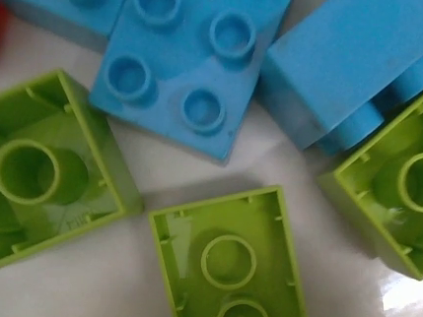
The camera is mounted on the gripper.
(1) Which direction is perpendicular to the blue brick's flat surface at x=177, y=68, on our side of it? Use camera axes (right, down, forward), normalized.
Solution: (-0.07, -0.07, -1.00)
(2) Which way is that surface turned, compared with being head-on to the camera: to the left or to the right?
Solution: To the left.
